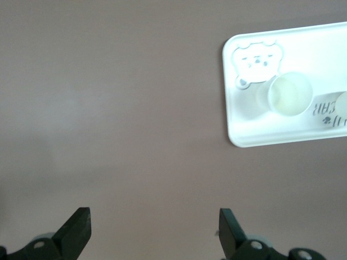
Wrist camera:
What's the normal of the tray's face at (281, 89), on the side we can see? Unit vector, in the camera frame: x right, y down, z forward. x=0.02, y=0.13, z=-0.99
